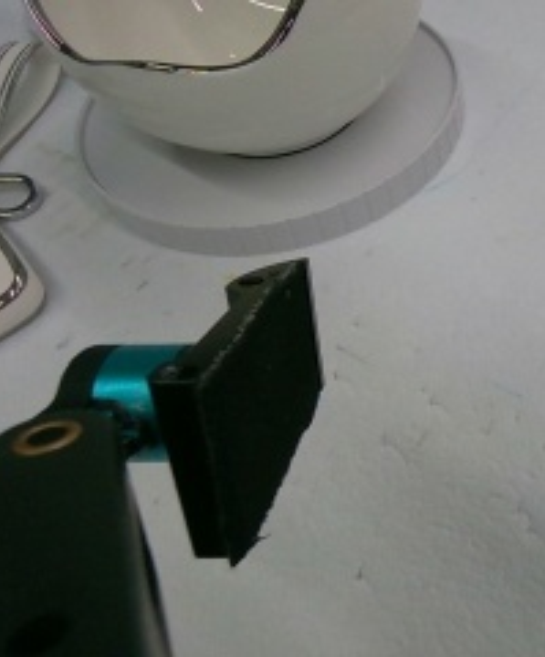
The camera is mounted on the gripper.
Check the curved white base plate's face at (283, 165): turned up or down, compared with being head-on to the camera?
Up.
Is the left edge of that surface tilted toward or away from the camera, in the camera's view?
Away from the camera.
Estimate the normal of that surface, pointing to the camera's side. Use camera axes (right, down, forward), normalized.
x=-0.30, y=-0.55, z=-0.78
